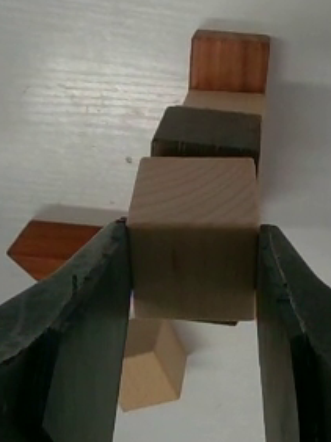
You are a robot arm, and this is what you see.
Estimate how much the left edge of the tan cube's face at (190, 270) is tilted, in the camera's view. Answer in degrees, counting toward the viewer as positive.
-6
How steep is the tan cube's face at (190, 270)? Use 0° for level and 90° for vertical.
3°
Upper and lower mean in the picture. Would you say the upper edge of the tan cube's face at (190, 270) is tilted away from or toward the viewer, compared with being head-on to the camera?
toward
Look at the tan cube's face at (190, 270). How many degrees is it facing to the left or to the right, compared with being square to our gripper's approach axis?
2° left
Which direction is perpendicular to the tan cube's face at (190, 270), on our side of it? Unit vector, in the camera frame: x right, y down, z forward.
x=-0.11, y=0.52, z=-0.85
